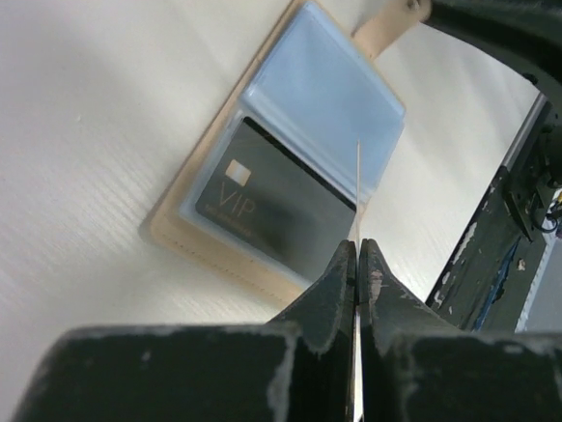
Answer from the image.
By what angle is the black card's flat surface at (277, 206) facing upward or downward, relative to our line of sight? up by 4°
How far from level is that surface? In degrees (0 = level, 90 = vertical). 2°
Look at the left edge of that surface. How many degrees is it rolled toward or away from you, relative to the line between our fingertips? toward by 46°
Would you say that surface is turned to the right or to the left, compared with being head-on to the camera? right
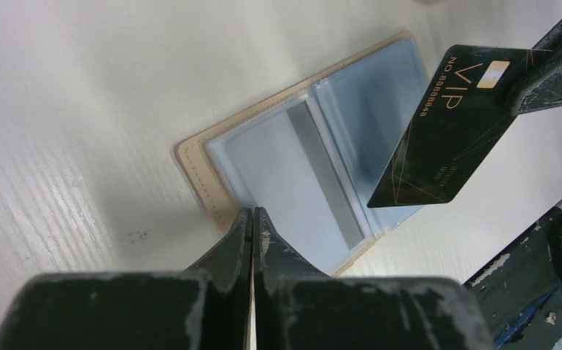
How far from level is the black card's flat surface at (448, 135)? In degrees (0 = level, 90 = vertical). 44°
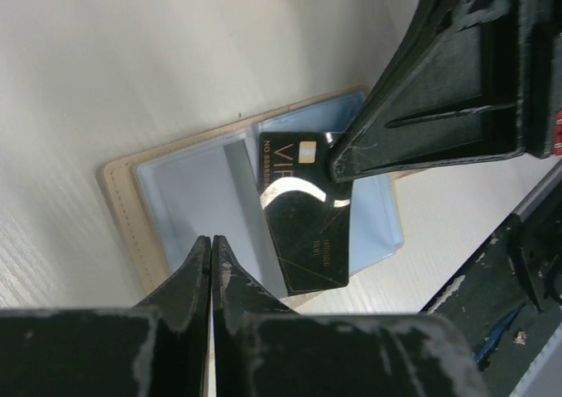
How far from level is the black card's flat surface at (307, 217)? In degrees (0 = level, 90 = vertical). 7°
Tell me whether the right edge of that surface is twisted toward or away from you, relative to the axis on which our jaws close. away
